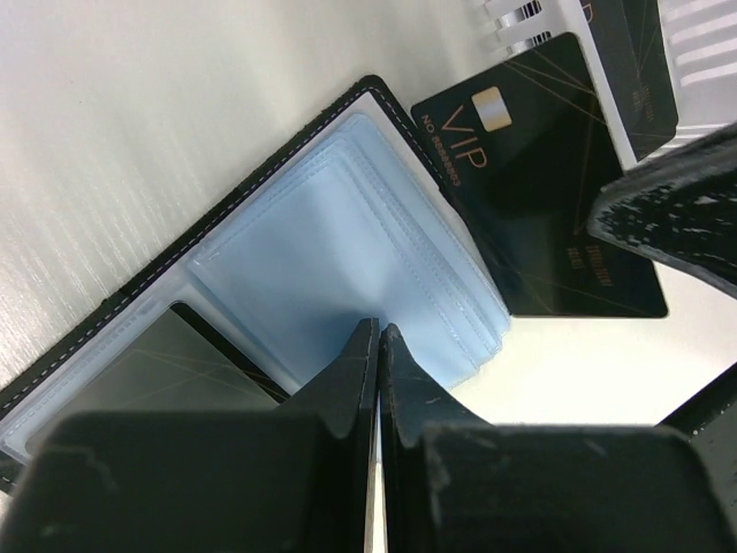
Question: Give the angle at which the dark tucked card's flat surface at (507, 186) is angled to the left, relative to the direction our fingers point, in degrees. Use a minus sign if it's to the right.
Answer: 39

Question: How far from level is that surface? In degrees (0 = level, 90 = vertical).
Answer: 73°

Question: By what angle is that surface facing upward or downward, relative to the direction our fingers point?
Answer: up by 2°

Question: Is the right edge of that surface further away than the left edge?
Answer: no

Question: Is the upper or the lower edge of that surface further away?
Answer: lower

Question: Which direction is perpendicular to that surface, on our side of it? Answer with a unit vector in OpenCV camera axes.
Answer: [-0.65, 0.57, -0.50]

